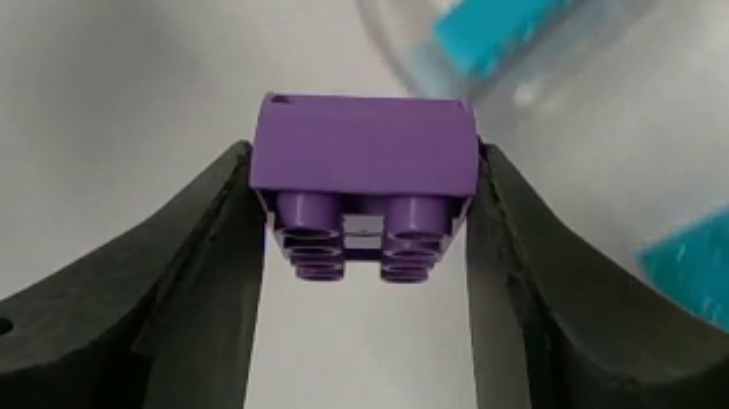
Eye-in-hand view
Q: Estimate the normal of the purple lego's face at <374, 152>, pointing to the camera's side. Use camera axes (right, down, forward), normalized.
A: x=-0.02, y=-0.44, z=-0.90
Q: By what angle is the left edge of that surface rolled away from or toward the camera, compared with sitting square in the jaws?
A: Toward the camera by 1°
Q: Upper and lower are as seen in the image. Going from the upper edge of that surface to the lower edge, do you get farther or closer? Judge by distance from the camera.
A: Closer
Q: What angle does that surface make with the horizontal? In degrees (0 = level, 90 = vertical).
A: 40°
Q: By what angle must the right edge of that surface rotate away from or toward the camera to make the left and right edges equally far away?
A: Turn it away from the camera by 1°
